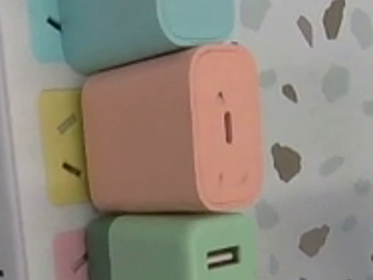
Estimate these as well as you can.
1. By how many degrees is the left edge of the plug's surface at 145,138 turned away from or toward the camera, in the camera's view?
Away from the camera by 42°
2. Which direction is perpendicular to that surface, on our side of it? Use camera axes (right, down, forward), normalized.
[-0.63, 0.05, -0.77]
